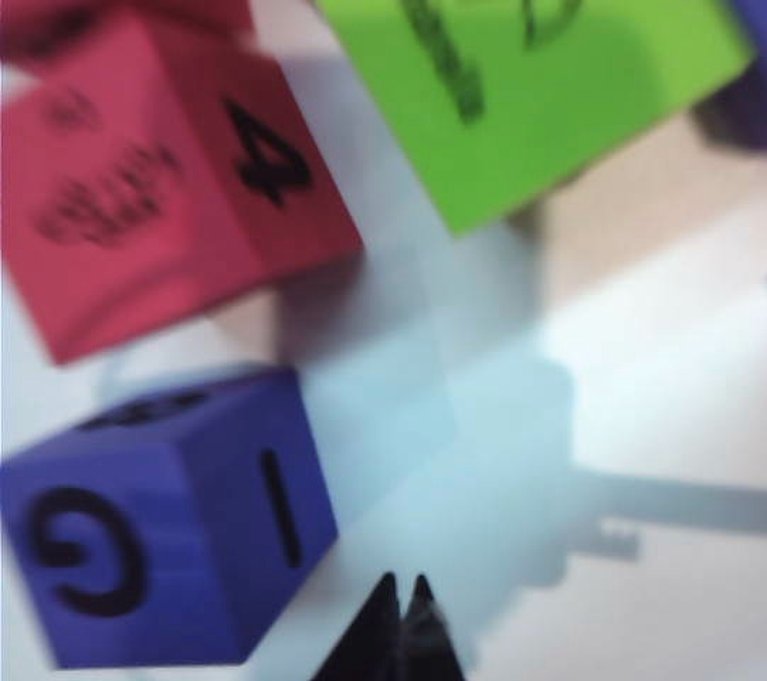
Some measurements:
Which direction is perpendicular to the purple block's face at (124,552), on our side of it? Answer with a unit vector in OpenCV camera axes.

x=-0.31, y=0.26, z=-0.91

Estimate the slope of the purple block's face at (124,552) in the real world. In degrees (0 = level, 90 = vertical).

2 degrees

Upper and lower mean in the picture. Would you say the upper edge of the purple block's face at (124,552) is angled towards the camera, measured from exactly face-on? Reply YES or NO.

YES

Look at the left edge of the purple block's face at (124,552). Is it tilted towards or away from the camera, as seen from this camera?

away from the camera

